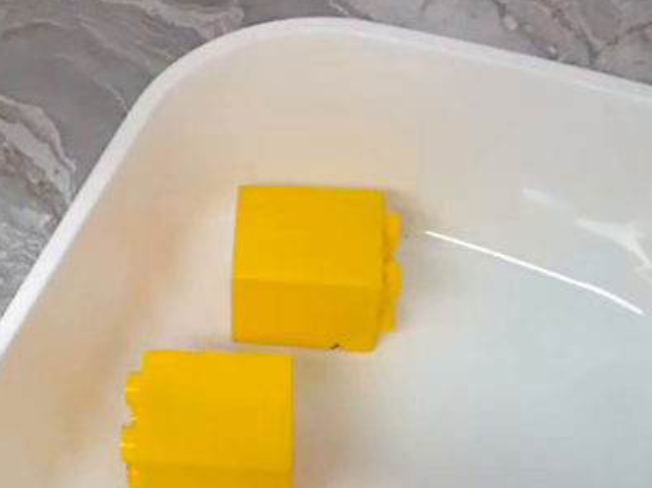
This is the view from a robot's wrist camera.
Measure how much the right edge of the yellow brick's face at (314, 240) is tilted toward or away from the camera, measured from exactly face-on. Away by 4°
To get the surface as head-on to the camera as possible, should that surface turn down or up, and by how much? Turn it down by 34°
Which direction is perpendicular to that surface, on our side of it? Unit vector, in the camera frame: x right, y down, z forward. x=0.06, y=-0.55, z=-0.83
